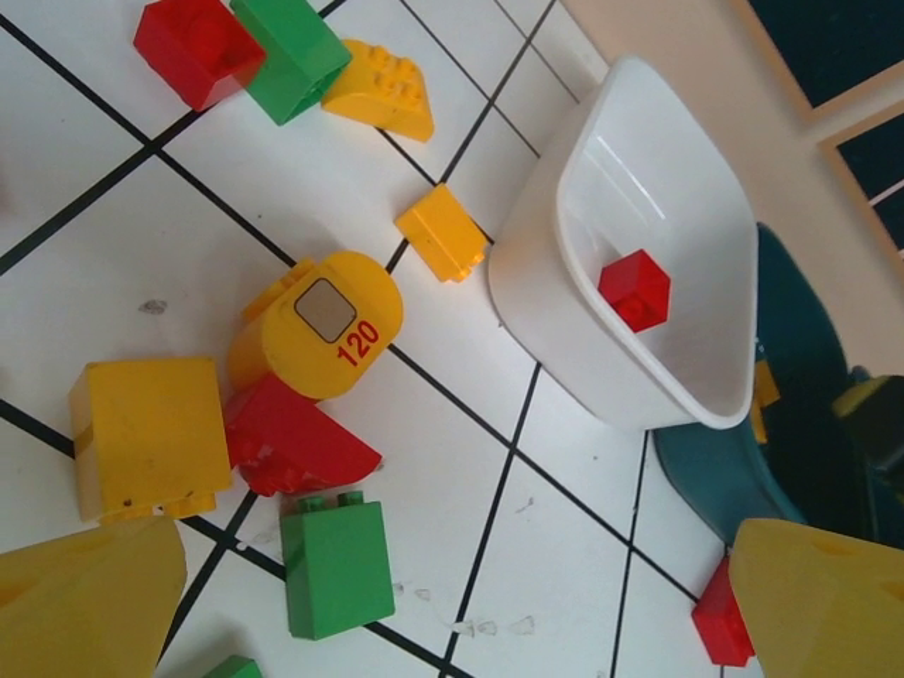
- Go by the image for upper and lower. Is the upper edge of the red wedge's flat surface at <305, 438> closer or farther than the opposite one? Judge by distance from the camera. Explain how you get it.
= Normal (right, down, forward): (0.63, -0.29, -0.72)
Result: Farther.
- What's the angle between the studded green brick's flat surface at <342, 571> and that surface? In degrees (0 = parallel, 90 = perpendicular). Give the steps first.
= Normal (right, down, forward): (0.66, -0.33, -0.68)
Other normal: (0.63, -0.29, -0.72)
Result: 4°.
